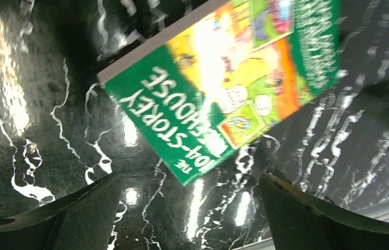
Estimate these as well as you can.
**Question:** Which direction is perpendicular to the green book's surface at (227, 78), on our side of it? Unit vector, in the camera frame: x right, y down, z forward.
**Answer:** [0.40, 0.46, -0.79]

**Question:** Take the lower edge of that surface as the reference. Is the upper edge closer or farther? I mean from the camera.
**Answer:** closer

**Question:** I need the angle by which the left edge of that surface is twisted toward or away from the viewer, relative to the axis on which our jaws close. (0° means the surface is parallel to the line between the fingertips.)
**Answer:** toward the viewer by 24 deg

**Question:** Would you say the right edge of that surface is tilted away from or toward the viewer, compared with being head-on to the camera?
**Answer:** away from the viewer

